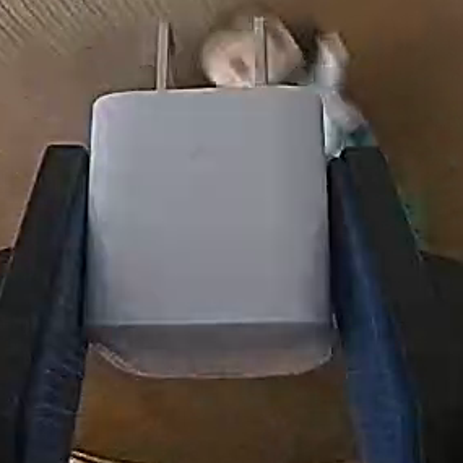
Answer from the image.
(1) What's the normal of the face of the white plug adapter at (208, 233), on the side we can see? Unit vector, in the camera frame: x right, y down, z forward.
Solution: x=-0.02, y=-0.41, z=-0.91
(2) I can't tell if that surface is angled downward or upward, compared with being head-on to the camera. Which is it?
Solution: Up
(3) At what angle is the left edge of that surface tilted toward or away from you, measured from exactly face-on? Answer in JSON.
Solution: {"direction": "away", "degrees": 3}
